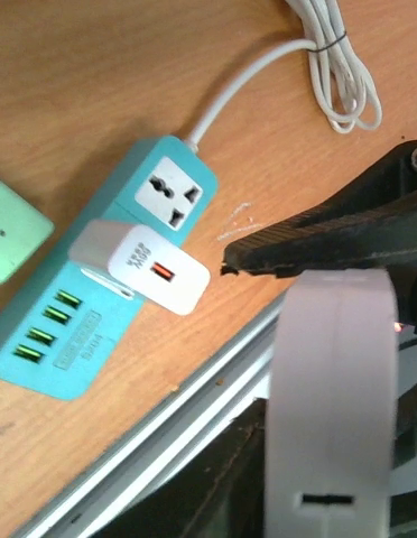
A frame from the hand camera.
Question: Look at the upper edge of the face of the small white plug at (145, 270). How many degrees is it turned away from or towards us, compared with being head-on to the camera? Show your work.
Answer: Normal (right, down, forward): x=0.53, y=0.12, z=-0.84
Result: Towards by 8 degrees.

